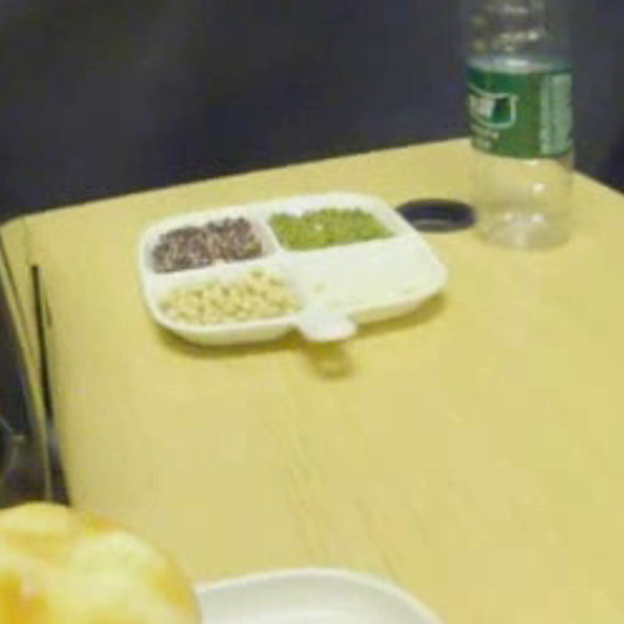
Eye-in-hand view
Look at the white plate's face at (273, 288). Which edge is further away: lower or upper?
the upper edge
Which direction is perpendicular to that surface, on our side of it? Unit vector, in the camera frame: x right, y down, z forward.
x=-0.08, y=-0.85, z=-0.52
